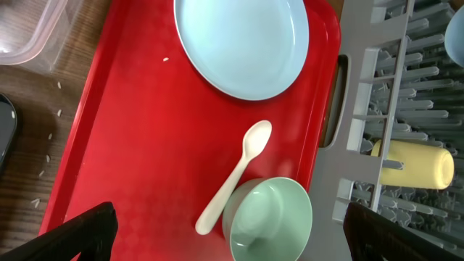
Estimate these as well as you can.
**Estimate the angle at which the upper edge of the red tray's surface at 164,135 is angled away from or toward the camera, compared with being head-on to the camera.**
3 deg toward the camera.

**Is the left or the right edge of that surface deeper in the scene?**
The right edge.

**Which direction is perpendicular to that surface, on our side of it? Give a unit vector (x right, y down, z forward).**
[0.46, 0.03, -0.89]

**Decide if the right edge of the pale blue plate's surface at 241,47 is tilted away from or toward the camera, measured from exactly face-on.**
Away from the camera.

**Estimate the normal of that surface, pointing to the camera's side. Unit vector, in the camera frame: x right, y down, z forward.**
[0.46, 0.03, -0.89]

